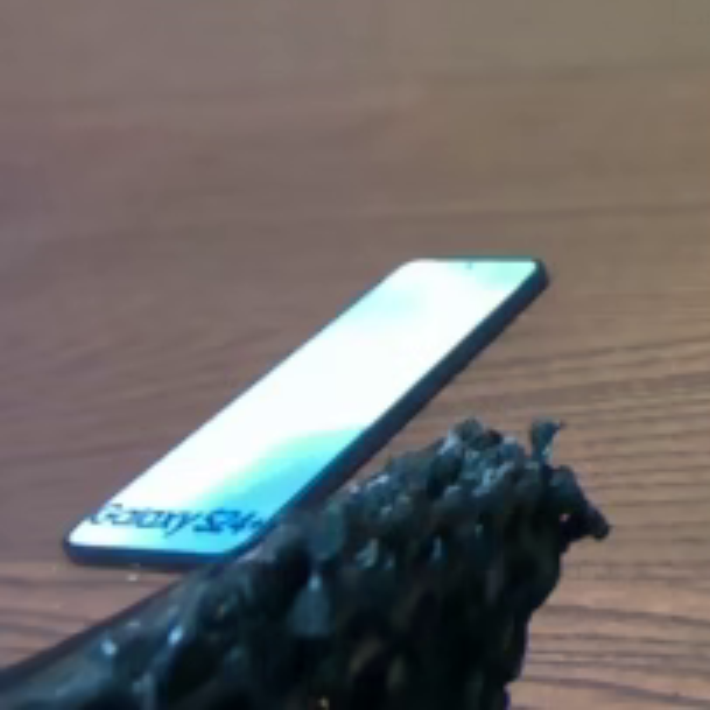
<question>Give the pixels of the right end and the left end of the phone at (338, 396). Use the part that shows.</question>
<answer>(524, 246) and (100, 584)</answer>
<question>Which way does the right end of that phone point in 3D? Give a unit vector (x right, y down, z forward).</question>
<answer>x=0.67, y=-0.59, z=0.46</answer>
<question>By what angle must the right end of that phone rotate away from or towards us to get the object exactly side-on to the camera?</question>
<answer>Turn it towards us by 27 degrees.</answer>
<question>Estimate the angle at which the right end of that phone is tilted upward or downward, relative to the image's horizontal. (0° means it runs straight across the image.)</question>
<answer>Upward by 39 degrees.</answer>
